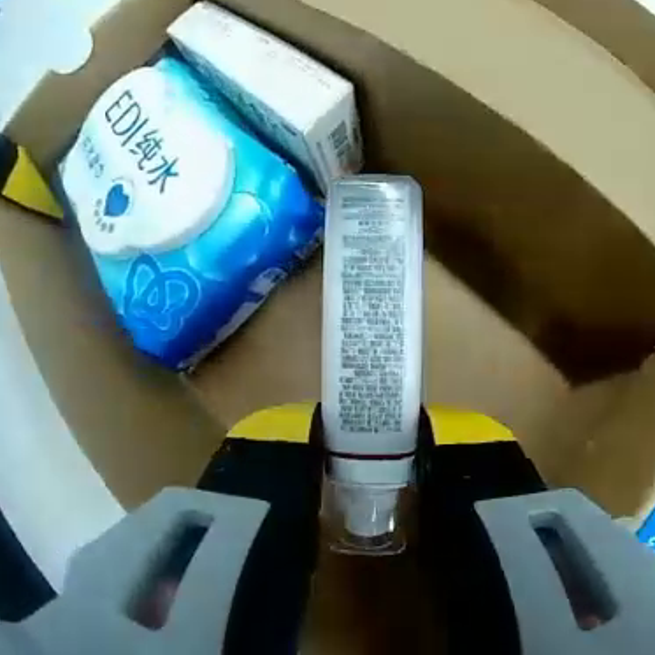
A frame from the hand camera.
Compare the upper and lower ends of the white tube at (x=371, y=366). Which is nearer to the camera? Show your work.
Ends: upper (x=375, y=176); lower (x=365, y=553)
Axis, lower to upper (right, down, forward): x=0.02, y=-0.99, z=-0.12
Result: Upper.
